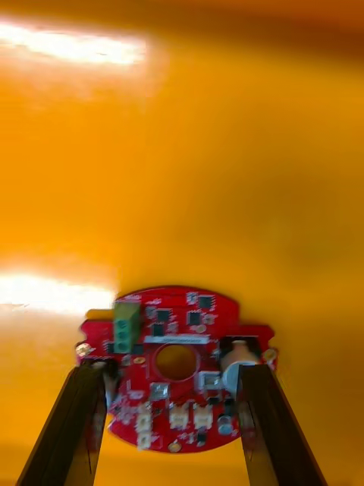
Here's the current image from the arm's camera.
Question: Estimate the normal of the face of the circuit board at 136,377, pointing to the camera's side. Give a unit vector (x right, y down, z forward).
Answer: (-0.01, 0.25, -0.97)

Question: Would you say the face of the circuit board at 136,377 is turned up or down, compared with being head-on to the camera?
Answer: down

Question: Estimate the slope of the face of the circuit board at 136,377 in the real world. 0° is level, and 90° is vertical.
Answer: 10 degrees

